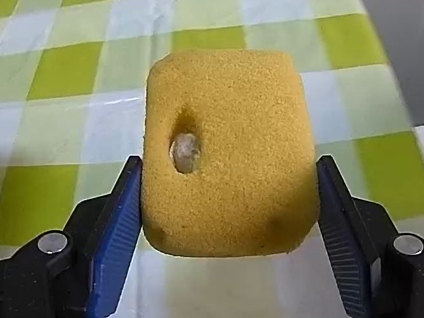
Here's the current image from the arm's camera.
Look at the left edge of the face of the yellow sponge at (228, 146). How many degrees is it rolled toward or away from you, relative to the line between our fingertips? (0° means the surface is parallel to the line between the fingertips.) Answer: 1 degree toward
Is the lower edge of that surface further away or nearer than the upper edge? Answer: nearer
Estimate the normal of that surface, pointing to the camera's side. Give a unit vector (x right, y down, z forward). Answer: (-0.02, -0.32, -0.95)
